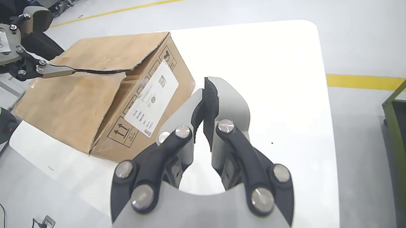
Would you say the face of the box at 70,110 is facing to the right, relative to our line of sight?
No.
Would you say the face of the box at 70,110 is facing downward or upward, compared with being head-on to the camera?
Up.
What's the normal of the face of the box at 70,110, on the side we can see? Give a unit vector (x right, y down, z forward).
(-0.30, -0.39, -0.87)
